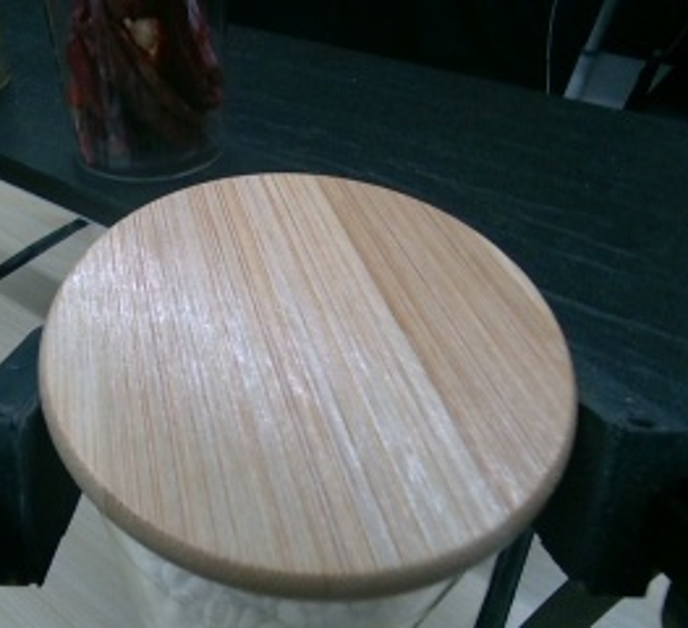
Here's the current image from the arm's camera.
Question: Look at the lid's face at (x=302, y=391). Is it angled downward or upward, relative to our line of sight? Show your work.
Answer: Normal (right, down, forward): [0.15, -0.70, -0.70]
Result: up

